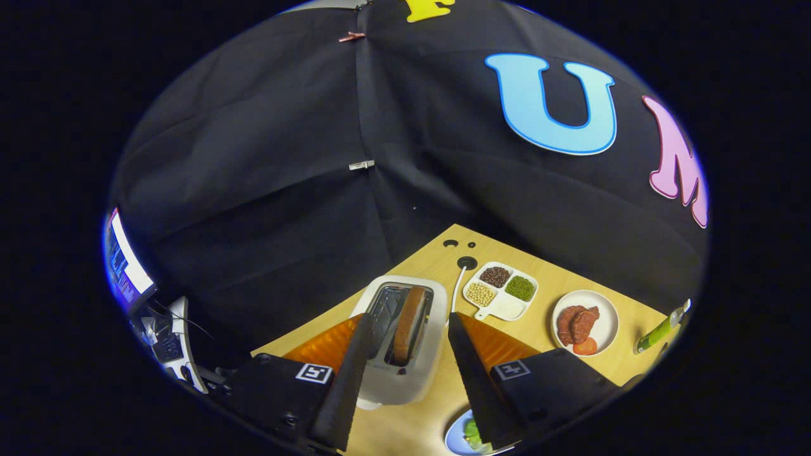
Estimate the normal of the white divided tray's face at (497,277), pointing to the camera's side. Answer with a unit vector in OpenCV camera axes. (-0.12, -0.82, -0.56)
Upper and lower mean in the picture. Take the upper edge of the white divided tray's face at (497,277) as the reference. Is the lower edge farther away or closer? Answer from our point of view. Closer
